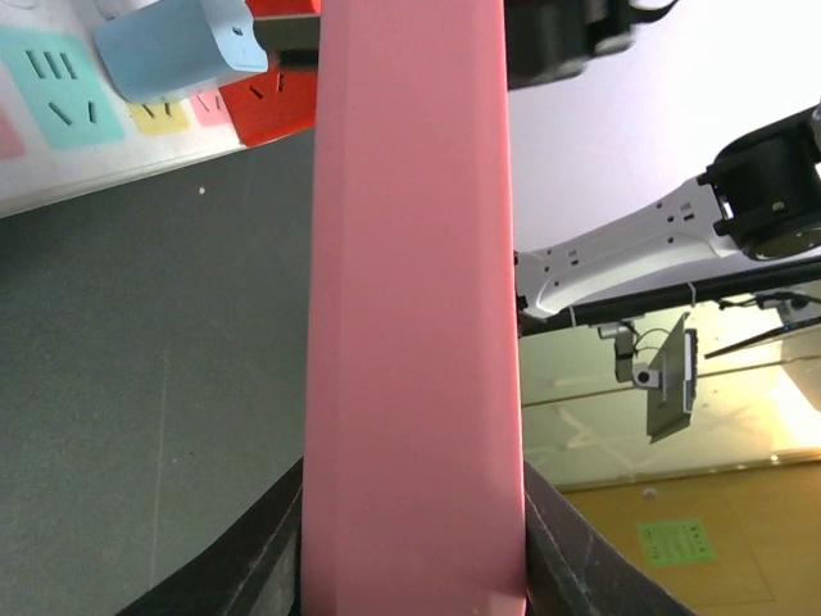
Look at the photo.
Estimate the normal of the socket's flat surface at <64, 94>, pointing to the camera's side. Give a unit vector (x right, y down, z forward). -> [0.95, -0.20, -0.24]
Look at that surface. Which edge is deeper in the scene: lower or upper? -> upper
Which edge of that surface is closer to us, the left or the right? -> left
